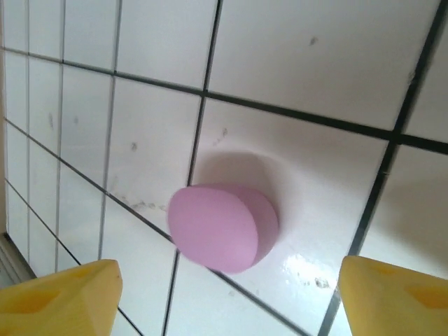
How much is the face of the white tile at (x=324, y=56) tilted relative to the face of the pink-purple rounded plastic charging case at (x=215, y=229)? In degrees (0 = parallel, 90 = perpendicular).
3°
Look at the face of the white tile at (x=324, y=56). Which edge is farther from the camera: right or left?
left
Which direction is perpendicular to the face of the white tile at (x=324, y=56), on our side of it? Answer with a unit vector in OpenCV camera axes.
x=-0.63, y=0.09, z=-0.77
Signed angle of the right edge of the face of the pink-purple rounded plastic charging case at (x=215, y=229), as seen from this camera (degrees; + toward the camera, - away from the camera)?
40
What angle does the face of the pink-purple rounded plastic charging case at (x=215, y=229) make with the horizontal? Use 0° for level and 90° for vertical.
3°
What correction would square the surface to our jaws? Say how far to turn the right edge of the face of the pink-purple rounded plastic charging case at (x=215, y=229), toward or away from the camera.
turn it 36° away from the camera
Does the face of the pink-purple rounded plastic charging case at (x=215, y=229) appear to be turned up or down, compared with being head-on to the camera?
down
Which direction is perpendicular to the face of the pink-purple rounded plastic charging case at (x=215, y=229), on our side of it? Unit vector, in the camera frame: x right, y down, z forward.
x=-0.59, y=0.09, z=-0.80
